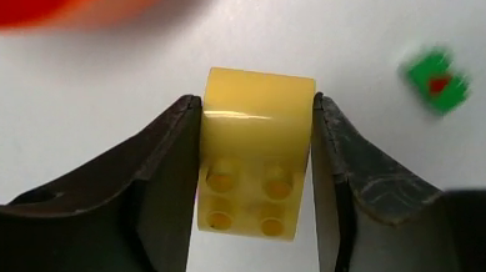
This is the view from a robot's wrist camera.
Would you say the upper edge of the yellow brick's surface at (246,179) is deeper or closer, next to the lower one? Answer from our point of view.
Closer
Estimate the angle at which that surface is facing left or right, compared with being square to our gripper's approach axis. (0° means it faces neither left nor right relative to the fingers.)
Right by 1°
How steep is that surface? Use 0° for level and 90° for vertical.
24°
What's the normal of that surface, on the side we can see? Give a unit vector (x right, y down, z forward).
(-0.04, 0.58, -0.81)
